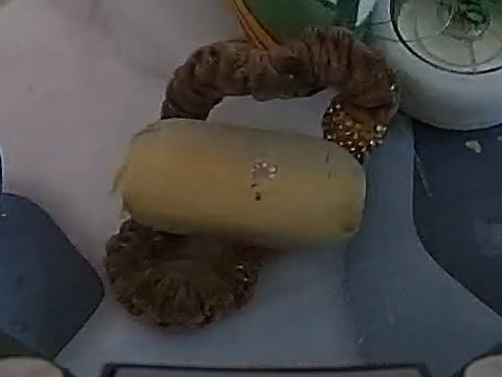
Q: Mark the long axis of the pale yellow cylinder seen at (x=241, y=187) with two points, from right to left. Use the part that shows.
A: (x=365, y=205) and (x=117, y=165)
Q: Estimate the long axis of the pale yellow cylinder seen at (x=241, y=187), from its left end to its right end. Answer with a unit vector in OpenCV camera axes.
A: x=0.99, y=0.16, z=0.00
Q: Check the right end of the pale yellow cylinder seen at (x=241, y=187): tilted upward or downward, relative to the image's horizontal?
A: Downward
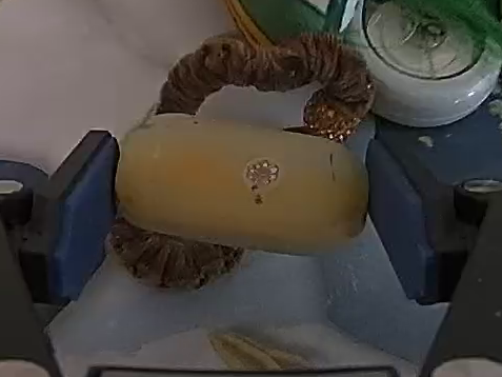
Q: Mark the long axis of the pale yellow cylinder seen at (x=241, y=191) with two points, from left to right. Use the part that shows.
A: (x=116, y=172) and (x=367, y=206)
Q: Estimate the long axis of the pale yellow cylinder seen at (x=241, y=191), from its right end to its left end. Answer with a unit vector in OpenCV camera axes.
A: x=-0.99, y=-0.14, z=0.10
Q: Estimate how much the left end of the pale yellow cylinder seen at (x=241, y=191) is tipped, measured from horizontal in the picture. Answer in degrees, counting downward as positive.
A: -8
